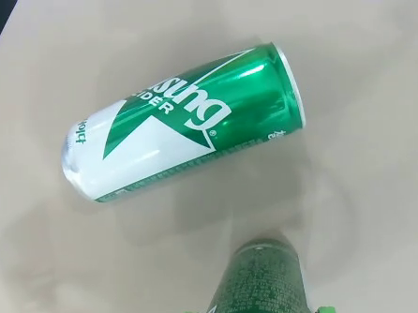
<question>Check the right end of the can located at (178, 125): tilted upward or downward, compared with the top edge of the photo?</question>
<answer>up</answer>
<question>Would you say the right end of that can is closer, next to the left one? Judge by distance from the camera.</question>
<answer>yes</answer>
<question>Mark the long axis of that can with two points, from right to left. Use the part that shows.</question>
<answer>(296, 85) and (64, 174)</answer>
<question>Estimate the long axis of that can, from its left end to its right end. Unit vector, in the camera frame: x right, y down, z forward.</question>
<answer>[0.93, -0.32, -0.19]</answer>
